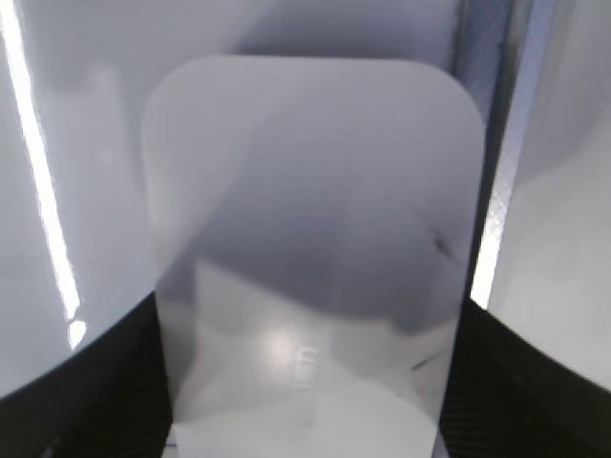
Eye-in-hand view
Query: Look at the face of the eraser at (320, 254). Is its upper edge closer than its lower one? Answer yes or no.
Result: yes
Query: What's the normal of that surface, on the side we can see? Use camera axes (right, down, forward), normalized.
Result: (-0.02, 0.31, -0.95)
